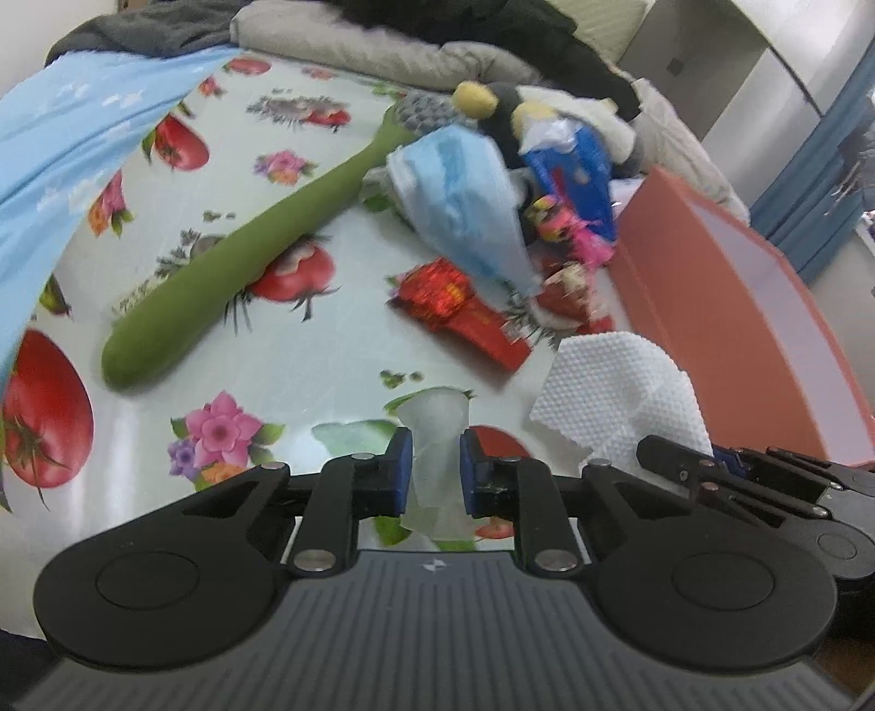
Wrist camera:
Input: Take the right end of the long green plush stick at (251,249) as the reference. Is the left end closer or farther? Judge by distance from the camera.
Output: Closer
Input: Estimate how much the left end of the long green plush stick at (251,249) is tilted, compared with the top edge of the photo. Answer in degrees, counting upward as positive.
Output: -39
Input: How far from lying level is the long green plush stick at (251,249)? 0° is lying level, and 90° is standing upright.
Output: 0 degrees
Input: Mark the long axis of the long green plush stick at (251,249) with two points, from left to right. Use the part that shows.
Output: (107,384) and (415,136)
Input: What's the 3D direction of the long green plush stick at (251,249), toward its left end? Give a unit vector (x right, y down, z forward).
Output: x=-0.36, y=0.67, z=-0.66
